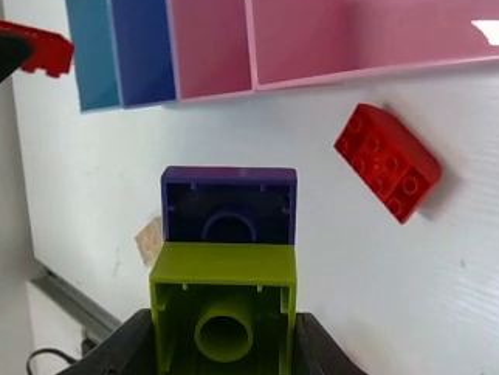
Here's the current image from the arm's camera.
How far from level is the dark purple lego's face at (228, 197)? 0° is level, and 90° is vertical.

47 deg

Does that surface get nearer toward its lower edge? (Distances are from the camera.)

Nope

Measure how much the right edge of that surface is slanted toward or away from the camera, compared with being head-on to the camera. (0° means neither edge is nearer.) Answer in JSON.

{"direction": "toward", "degrees": 7}

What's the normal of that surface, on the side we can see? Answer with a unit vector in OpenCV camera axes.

x=-0.07, y=0.34, z=-0.94

